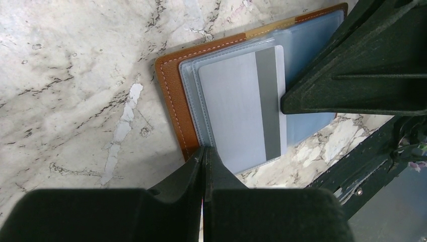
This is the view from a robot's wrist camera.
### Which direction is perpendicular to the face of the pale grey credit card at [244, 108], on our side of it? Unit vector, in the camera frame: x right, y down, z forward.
[0.30, 0.40, -0.87]

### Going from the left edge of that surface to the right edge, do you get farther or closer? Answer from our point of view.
farther

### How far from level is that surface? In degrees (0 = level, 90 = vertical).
11 degrees

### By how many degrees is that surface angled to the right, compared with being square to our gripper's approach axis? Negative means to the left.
19

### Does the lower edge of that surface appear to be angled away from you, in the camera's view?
yes

